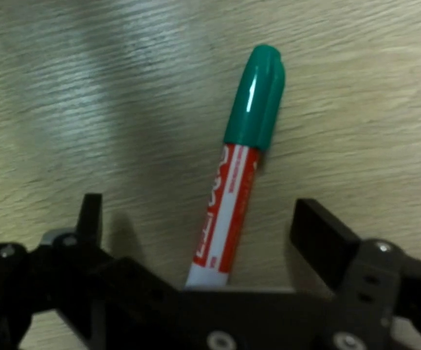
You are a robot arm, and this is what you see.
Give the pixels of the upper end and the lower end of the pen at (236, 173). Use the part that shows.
(269, 45) and (206, 293)
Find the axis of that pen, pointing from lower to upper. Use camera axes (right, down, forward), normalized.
x=0.24, y=-0.97, z=0.04
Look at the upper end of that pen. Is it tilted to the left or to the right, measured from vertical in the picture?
Right.
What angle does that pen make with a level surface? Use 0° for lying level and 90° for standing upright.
2 deg.
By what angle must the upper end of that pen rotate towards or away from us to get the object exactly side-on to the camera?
Turn it towards us by 4 deg.
